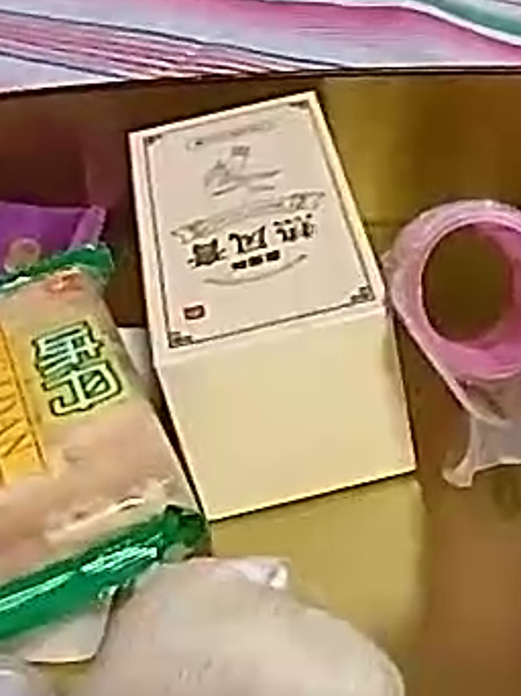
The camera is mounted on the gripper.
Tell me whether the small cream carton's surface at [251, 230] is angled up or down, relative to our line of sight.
Up
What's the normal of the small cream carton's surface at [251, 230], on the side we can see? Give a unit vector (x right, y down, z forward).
(-0.19, -0.73, -0.66)
